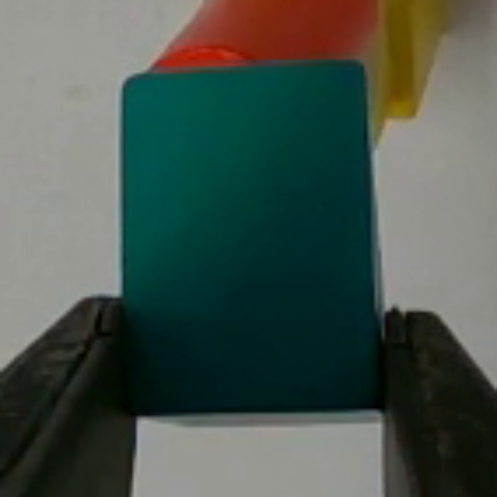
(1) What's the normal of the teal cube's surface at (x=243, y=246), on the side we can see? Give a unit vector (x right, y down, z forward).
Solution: [-0.17, -0.02, -0.98]
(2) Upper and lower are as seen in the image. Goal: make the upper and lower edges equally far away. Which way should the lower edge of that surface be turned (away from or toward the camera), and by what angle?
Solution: turn it away from the camera by 1 degree
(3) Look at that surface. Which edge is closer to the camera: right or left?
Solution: the right edge
